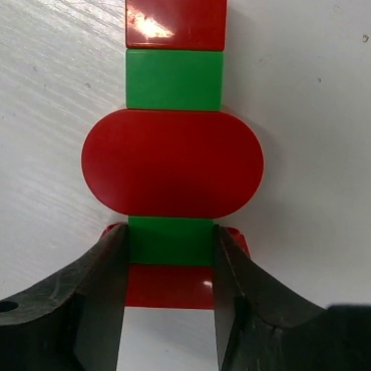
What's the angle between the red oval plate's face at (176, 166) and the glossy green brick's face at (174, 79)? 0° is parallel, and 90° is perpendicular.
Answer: 1 degree
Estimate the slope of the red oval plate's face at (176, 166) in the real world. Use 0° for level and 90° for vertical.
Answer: 1 degree
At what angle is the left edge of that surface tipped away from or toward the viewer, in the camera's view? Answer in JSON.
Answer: {"direction": "away", "degrees": 3}
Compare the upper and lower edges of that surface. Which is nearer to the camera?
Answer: upper
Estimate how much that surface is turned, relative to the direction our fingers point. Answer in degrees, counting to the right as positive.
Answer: -1
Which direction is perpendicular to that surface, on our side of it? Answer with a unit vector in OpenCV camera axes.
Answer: x=-0.03, y=0.30, z=-0.96
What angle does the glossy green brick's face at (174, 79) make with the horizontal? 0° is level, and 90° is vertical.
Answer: 1 degree
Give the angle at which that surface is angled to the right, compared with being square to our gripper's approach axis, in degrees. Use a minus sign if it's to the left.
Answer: -1
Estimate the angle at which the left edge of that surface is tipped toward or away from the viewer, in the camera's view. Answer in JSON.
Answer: {"direction": "away", "degrees": 2}
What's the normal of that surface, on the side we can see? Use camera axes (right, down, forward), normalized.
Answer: x=-0.02, y=0.29, z=-0.96
